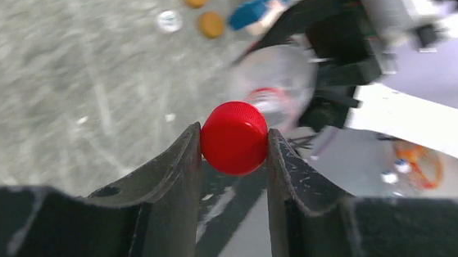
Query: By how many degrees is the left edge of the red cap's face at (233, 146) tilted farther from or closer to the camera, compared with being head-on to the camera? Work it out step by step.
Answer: Normal (right, down, forward): [-0.13, 0.49, -0.86]
Result: Farther by 8 degrees
